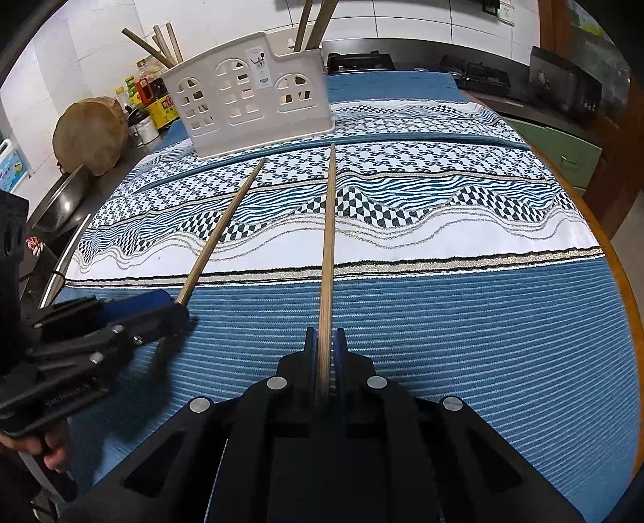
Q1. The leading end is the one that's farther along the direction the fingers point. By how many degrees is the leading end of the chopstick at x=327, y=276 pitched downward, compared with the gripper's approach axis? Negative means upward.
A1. -40

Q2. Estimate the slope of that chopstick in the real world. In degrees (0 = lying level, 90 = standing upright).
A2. 2°.

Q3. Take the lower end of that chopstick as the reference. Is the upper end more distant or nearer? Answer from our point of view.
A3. More distant.

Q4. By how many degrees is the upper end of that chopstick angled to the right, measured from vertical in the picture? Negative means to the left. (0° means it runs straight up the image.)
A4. 2

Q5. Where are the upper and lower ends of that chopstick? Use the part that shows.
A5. x=332, y=143 and x=321, y=410

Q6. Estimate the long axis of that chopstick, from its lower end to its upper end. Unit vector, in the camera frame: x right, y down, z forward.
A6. [0.05, -0.79, 0.61]

